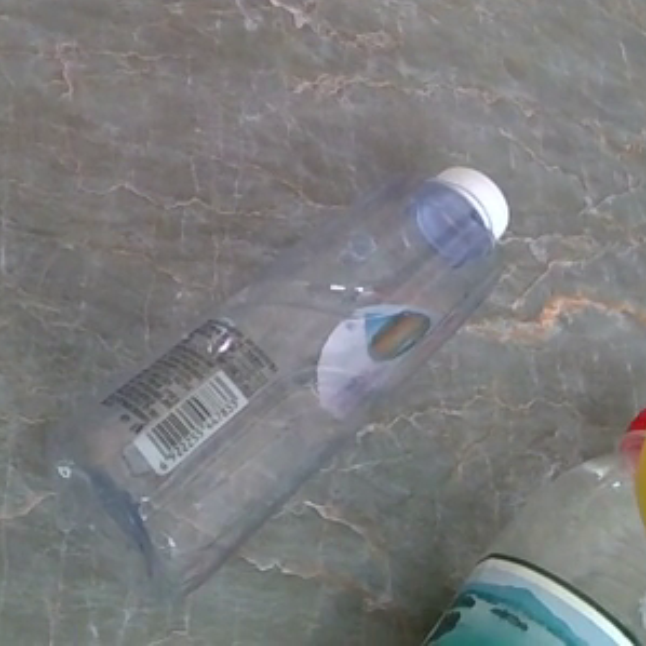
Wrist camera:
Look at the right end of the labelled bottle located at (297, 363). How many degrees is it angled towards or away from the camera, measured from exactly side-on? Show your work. Ends: right (489, 180); left (93, 557)
Axis, left to right (right, down, forward): [0.61, -0.56, 0.56]
Result: 34° away
